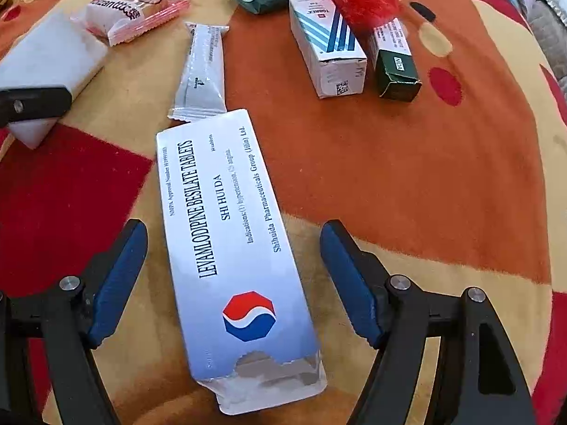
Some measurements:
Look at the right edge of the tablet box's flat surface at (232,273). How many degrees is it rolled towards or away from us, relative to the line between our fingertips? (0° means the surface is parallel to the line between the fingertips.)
7 deg towards
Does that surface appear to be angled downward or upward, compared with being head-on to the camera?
Up
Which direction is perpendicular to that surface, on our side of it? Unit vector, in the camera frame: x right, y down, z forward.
(0.05, -0.35, -0.93)
